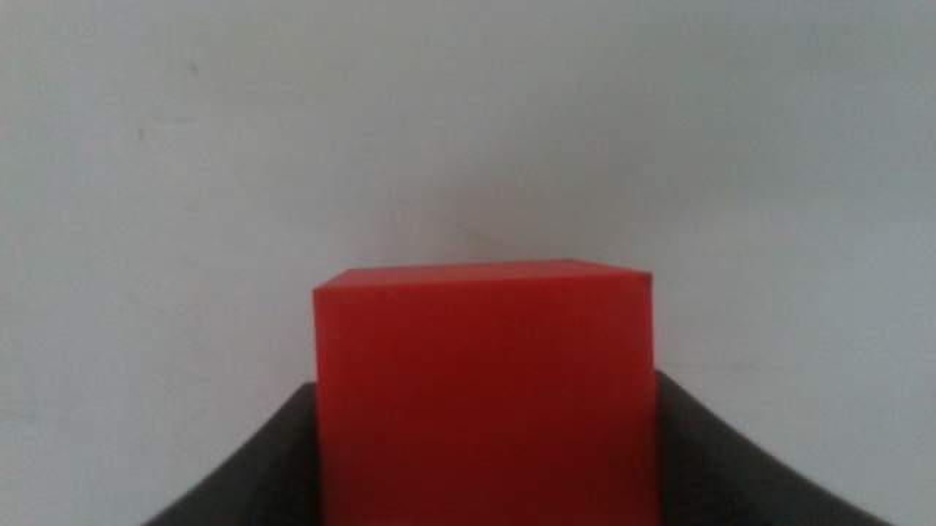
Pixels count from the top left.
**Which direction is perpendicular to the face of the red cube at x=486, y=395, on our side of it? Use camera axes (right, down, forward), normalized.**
x=0.06, y=-0.04, z=-1.00

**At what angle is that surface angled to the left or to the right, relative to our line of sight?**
5 degrees to the right

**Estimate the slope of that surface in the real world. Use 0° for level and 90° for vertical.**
0 degrees

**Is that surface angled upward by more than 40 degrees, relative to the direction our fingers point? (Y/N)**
N

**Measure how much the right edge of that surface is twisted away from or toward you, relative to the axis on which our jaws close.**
4 degrees away from me

